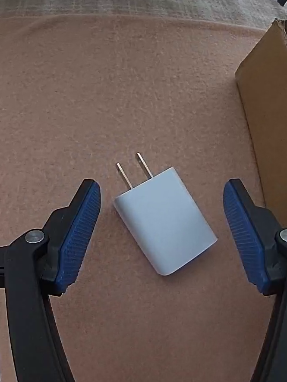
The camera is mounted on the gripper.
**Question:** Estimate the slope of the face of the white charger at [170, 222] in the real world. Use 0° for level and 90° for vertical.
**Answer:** 5°

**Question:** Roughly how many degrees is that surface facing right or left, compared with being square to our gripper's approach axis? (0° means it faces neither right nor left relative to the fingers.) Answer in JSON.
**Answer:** {"direction": "right", "degrees": 13}

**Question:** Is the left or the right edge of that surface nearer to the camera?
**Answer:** left

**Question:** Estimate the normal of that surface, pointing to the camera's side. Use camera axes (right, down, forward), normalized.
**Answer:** [0.12, -0.14, -0.98]

